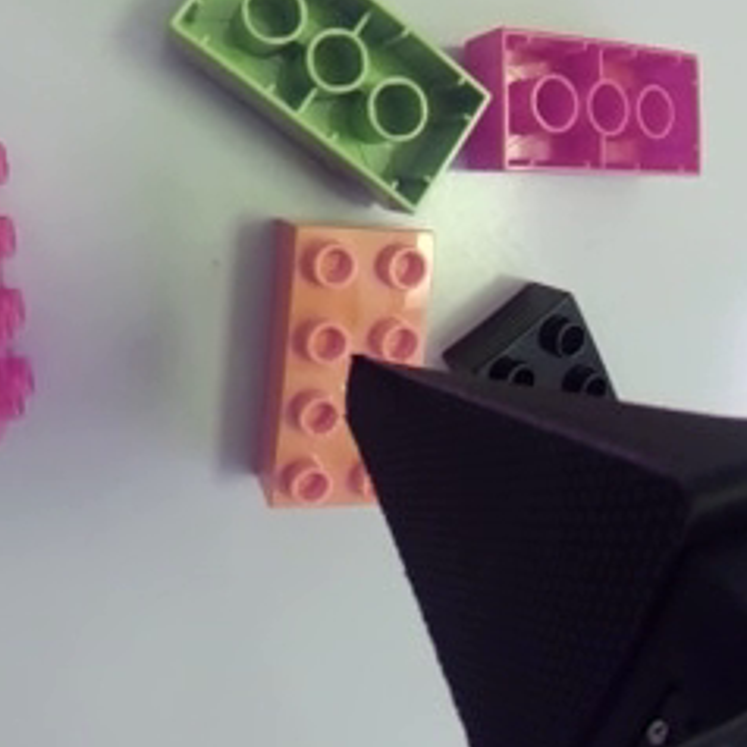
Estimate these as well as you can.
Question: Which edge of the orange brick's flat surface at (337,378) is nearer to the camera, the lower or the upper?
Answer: The upper edge.

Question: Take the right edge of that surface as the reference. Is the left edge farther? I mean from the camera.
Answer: No.

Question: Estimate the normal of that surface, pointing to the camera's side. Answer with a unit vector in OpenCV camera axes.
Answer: x=0.30, y=0.26, z=-0.92

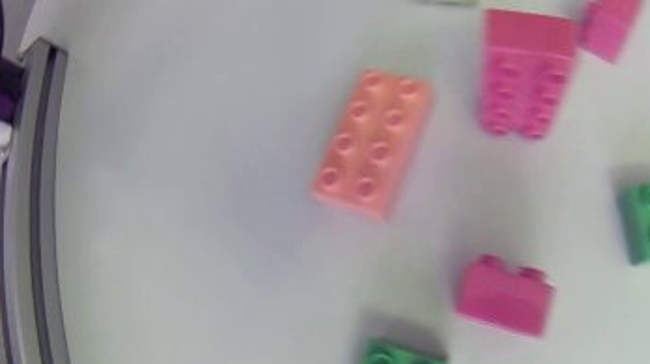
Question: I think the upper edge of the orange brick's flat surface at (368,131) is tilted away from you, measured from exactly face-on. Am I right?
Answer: Yes.

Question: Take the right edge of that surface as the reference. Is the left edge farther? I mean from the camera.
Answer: Yes.

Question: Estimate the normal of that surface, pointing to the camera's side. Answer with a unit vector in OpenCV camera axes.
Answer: x=-0.29, y=-0.31, z=-0.91

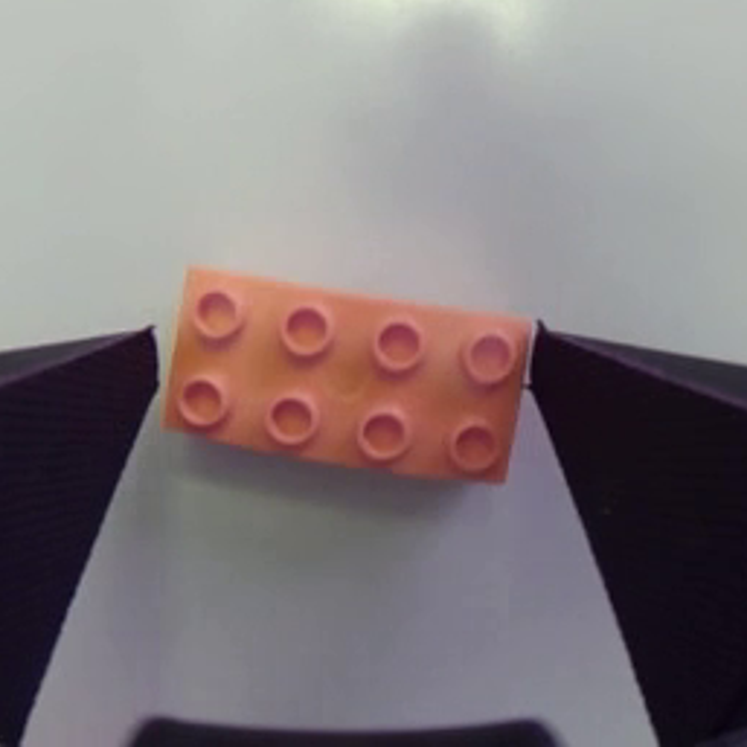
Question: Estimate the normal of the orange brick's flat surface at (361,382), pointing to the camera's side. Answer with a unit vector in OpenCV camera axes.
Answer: x=-0.05, y=0.14, z=-0.99

